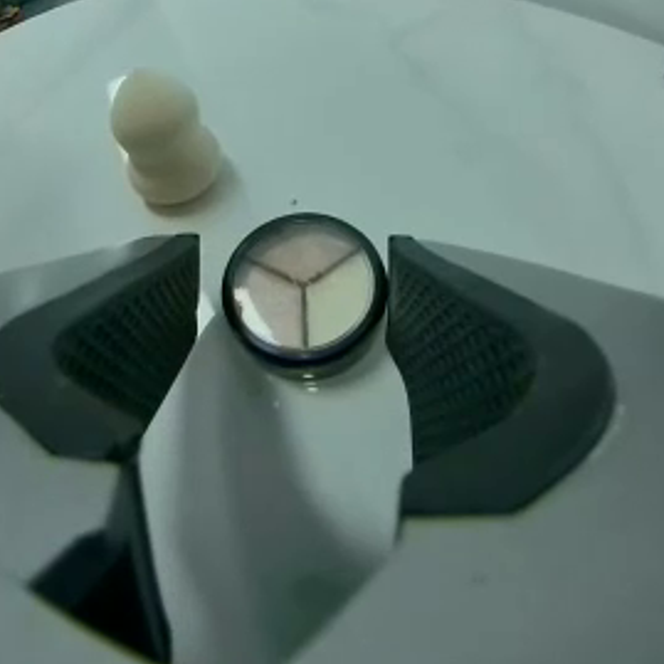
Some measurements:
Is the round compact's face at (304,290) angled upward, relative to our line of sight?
yes
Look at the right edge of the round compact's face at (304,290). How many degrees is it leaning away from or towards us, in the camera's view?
8 degrees towards
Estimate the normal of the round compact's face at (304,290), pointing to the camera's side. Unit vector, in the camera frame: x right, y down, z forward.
x=-0.07, y=-0.25, z=-0.96
